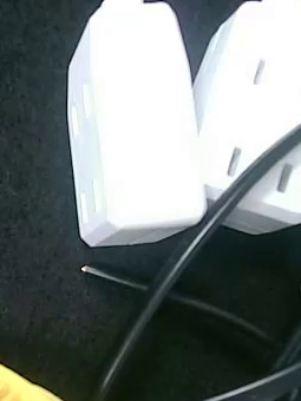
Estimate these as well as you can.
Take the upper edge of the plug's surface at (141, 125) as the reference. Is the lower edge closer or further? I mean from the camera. Closer
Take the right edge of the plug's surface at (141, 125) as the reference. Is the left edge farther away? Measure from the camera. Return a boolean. False
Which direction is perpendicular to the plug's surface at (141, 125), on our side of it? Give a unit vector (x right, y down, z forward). (0.39, -0.20, -0.90)
